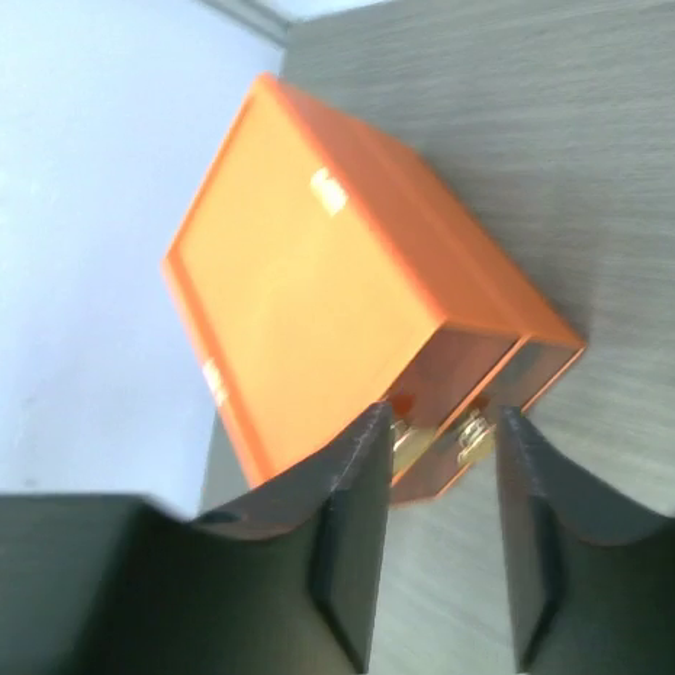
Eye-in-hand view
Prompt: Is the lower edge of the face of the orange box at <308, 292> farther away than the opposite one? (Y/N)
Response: N

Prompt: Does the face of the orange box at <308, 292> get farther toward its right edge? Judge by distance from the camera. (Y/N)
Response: N

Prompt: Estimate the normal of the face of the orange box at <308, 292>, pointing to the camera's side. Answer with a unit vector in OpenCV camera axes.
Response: x=-0.77, y=-0.07, z=-0.63

